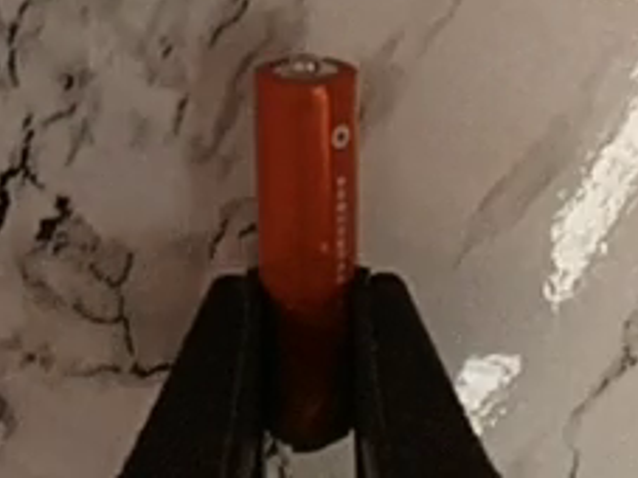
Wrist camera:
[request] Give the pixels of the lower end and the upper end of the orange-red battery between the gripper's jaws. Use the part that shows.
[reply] [305, 448] and [307, 57]
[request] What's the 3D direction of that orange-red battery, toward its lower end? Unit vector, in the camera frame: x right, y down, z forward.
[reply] (-0.01, 0.91, 0.41)
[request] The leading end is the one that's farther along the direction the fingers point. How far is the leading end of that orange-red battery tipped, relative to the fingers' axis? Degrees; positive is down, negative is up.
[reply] -65
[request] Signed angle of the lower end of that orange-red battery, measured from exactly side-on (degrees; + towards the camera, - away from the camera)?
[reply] -26
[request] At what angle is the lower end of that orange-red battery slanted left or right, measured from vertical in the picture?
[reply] 0°
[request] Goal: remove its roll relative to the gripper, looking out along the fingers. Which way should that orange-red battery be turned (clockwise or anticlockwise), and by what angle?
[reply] Turn it anticlockwise by 1°
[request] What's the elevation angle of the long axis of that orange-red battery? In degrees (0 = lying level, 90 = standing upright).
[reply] 2°
